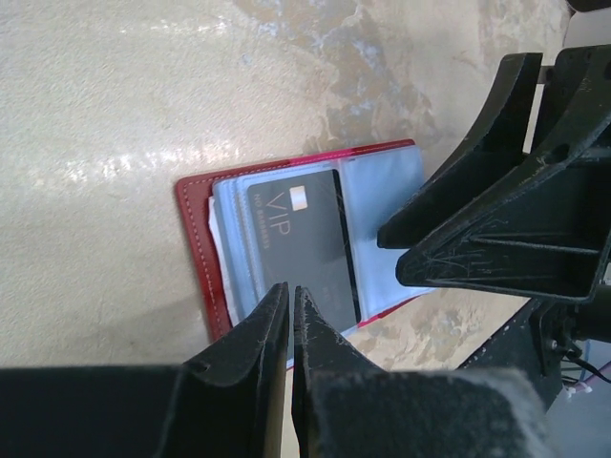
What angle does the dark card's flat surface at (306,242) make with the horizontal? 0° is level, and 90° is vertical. 0 degrees
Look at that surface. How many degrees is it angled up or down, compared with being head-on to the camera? 4 degrees down
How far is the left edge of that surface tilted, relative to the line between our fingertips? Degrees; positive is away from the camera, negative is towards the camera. -37
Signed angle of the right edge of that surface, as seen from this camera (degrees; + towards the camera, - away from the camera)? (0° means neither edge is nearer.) -37
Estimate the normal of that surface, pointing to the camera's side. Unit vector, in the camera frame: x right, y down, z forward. x=0.60, y=0.02, z=-0.80
